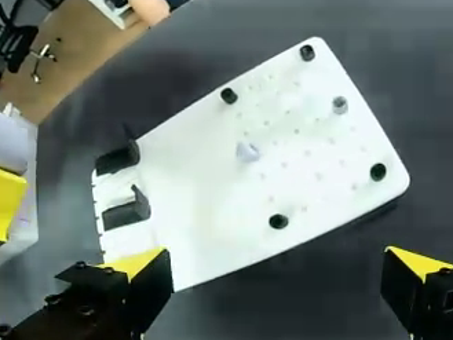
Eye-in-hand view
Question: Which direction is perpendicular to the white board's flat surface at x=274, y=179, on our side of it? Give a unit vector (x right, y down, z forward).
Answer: x=-0.46, y=-0.25, z=-0.85

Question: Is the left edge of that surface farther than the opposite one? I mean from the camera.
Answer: Yep

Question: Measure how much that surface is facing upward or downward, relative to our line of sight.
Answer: 13 degrees up

